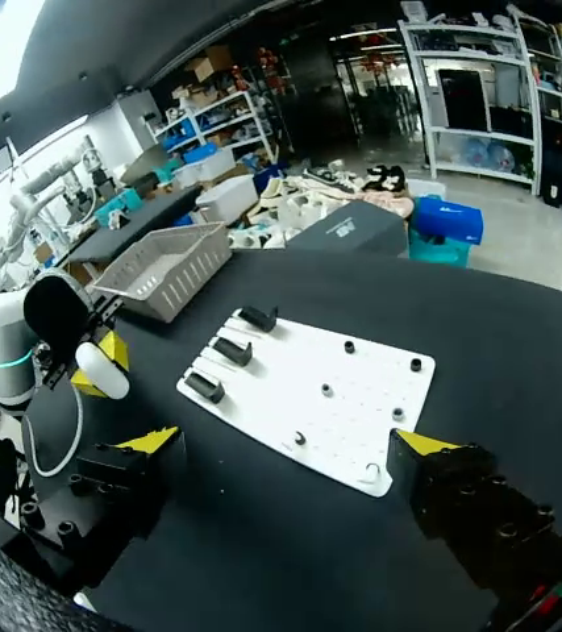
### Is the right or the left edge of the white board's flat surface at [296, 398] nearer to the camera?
the right edge

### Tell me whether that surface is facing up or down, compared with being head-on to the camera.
up

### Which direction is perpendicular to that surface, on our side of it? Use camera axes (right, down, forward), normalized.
x=-0.32, y=-0.68, z=-0.66

